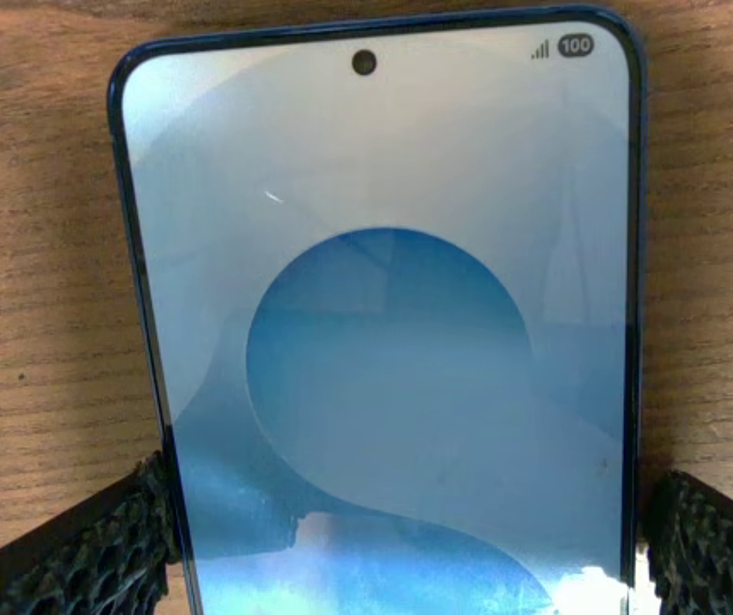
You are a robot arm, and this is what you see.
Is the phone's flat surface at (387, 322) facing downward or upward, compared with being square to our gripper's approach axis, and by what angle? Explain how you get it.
Normal (right, down, forward): x=-0.13, y=0.23, z=-0.96
Fingers: x=0.09, y=-0.44, z=0.89
Result: Up by 13 degrees
